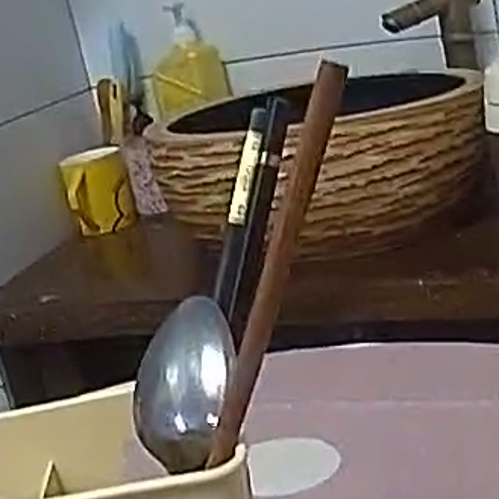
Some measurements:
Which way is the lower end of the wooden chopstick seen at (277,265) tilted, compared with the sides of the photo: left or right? Left.
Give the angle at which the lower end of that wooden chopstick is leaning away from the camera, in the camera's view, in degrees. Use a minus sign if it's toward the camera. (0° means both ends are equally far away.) 14
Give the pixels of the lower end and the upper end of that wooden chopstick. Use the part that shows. (217,469) and (333,61)
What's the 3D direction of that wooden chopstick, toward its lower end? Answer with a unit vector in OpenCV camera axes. x=-0.26, y=0.94, z=0.21
